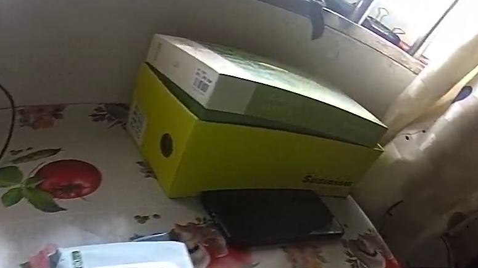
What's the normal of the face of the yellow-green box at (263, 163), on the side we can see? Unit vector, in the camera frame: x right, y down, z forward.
[0.44, 0.58, -0.68]
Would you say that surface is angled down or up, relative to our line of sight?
Down.
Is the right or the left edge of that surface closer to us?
The left edge.
